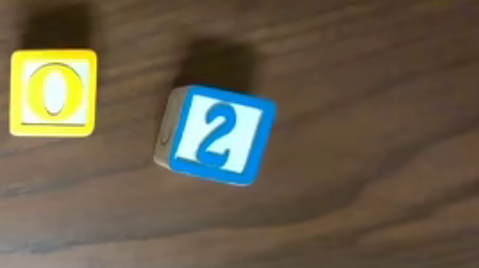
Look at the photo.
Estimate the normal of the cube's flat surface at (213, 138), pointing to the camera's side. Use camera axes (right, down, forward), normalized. [0.29, 0.05, -0.96]
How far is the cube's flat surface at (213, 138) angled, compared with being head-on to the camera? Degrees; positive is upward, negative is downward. -3
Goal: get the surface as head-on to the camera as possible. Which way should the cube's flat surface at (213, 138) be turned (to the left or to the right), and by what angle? Turn it left by 15 degrees
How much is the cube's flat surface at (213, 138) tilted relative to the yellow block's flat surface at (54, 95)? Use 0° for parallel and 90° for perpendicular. 2 degrees
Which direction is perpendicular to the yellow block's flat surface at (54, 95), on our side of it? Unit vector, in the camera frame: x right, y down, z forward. [0.27, 0.08, -0.96]
